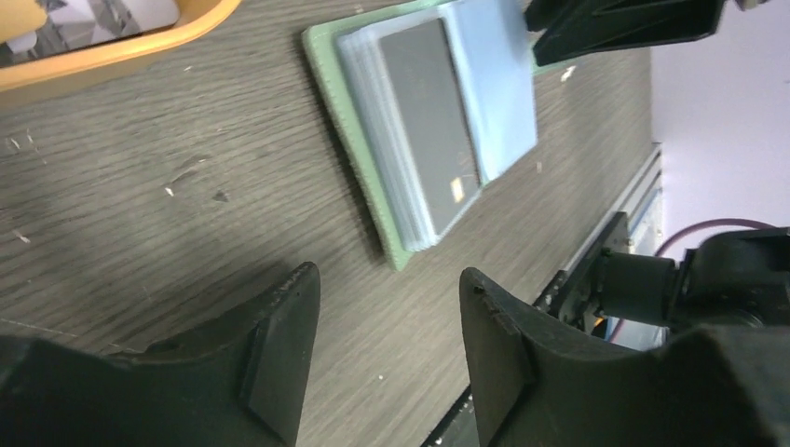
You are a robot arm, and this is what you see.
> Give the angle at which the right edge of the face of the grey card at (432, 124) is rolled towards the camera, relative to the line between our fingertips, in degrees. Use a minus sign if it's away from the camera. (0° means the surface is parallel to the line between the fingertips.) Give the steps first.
Normal (right, down, forward): [0.76, 0.02, -0.65]
Line between the fingertips: [1.00, 0.00, 0.00]
Result: -49
